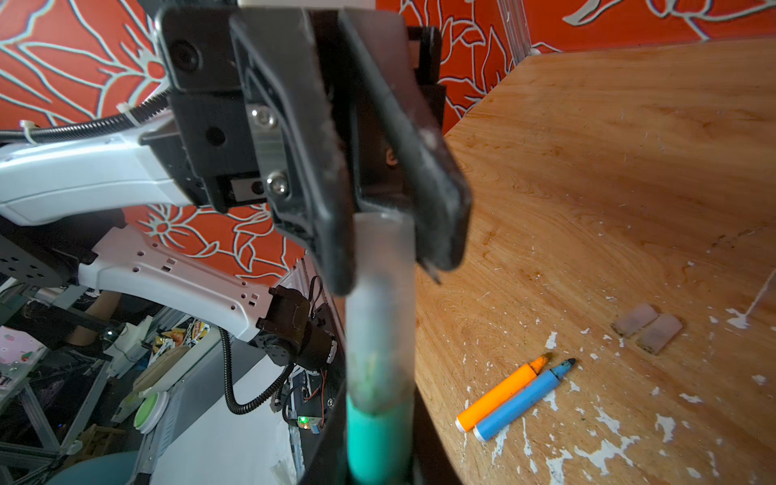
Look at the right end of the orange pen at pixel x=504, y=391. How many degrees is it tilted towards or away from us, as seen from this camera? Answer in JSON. {"direction": "towards", "degrees": 2}
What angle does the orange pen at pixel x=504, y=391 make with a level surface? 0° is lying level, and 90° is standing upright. 1 degree
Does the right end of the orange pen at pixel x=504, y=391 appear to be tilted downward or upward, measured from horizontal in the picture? up
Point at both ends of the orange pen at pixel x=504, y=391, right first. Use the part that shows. x=551, y=354 and x=457, y=427
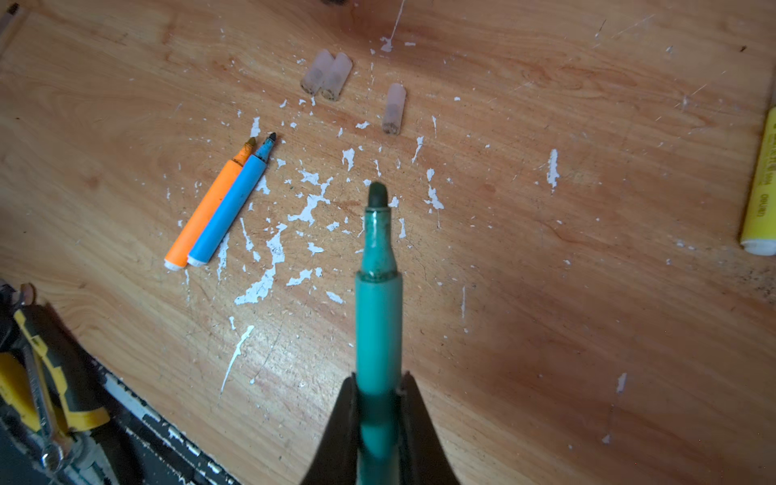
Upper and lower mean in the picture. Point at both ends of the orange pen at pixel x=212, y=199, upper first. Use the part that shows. x=253, y=137 and x=167, y=268
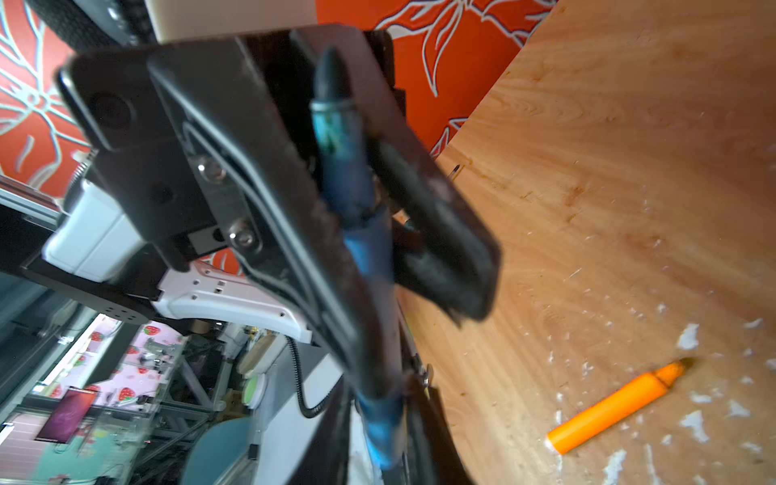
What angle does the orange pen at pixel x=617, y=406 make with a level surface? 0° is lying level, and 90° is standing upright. 2 degrees
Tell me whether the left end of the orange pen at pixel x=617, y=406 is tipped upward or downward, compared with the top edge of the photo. down
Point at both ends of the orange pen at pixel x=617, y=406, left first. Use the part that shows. x=552, y=446 and x=690, y=361
